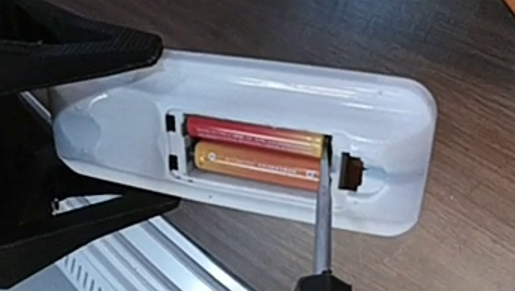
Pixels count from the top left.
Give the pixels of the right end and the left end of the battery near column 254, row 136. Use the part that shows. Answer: column 322, row 146 and column 185, row 125
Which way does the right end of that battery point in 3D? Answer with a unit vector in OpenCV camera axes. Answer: x=0.96, y=0.15, z=-0.26
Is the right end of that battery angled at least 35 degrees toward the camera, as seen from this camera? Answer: Nope.
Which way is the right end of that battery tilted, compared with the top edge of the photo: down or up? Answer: Down.
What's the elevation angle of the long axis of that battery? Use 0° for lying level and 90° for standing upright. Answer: 20 degrees.
